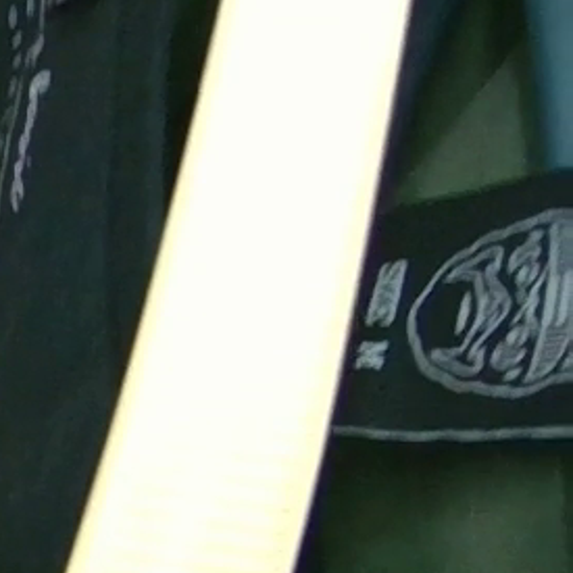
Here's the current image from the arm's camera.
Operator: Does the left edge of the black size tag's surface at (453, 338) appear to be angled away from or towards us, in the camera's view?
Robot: Away from us.
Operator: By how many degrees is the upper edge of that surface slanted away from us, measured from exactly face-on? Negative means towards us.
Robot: 26
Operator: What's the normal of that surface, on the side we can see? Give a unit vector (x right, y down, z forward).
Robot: (-0.46, -0.43, -0.78)
